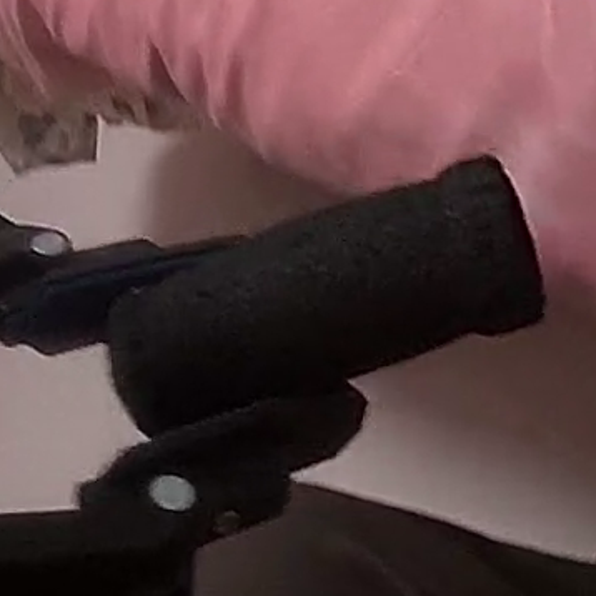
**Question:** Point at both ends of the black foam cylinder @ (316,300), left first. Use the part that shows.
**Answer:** (112,381) and (527,226)

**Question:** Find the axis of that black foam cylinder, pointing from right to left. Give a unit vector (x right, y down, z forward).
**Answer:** x=-0.91, y=0.31, z=0.29

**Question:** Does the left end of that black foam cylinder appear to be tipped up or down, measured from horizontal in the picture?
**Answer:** down

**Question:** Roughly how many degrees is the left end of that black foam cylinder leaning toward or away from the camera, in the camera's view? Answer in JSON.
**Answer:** {"direction": "away", "degrees": 16}

